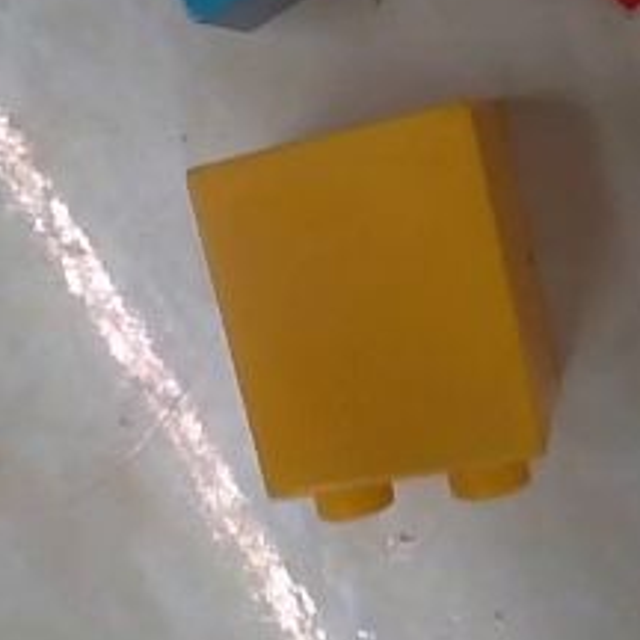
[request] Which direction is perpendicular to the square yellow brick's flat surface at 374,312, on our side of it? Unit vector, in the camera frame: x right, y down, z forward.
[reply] (-0.25, 0.17, -0.95)
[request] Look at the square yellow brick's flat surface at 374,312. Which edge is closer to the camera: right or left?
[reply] Right.
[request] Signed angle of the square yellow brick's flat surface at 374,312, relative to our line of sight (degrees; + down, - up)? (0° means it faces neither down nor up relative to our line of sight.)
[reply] 10
